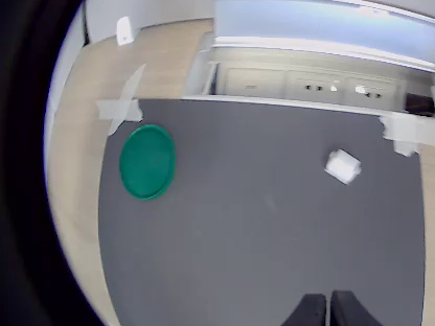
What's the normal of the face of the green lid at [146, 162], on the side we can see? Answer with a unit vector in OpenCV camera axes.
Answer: (-0.17, -0.33, -0.93)
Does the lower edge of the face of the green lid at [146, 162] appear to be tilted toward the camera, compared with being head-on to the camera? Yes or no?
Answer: Yes
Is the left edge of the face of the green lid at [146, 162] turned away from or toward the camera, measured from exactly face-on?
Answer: Away
